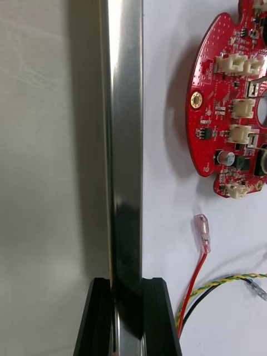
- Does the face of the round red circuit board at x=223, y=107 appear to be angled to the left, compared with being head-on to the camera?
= nope
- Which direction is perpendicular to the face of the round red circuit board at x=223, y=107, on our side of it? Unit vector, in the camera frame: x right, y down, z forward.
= x=0.31, y=0.24, z=-0.92
